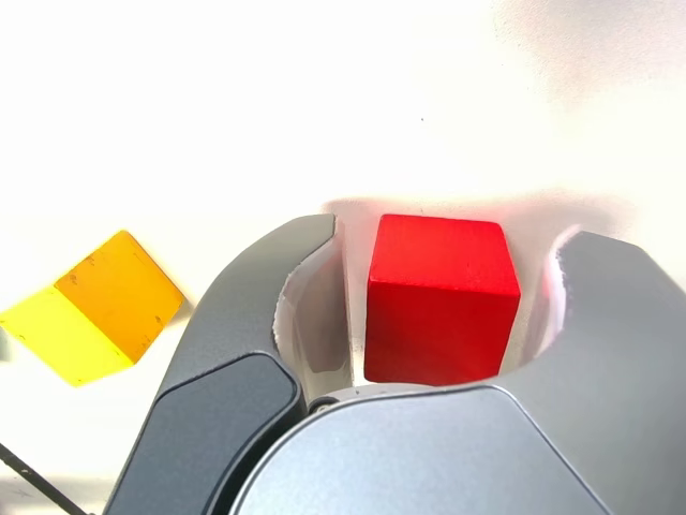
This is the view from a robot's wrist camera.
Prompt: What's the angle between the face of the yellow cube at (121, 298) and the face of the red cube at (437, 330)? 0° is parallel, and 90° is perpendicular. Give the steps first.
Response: Normal (right, down, forward): [0.85, -0.35, -0.39]
Other normal: [-0.16, 0.51, -0.85]
Result: 89°.

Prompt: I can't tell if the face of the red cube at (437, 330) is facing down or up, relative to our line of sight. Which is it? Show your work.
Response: Normal (right, down, forward): [-0.16, 0.51, -0.85]
Result: Down.

